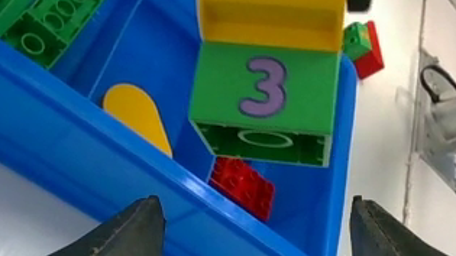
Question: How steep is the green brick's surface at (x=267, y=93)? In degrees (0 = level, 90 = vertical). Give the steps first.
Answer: Normal (right, down, forward): (-0.15, -0.26, -0.95)
Up: (0.64, -0.39, -0.67)
Result: 50 degrees

